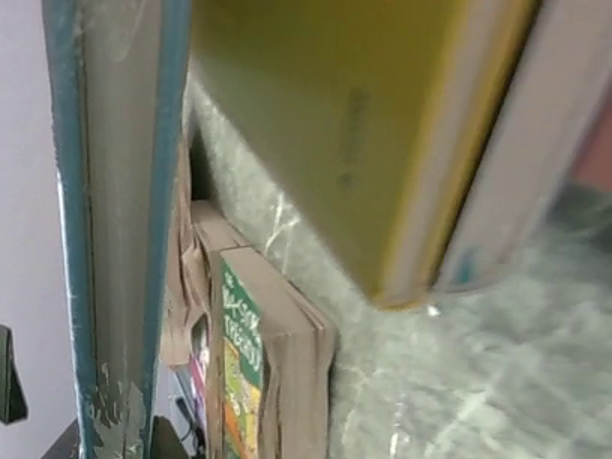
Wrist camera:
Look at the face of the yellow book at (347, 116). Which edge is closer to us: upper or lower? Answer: Upper.
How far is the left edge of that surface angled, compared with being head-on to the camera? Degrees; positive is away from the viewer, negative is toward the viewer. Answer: 62
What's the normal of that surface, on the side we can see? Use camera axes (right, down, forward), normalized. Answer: (-0.90, 0.15, -0.40)
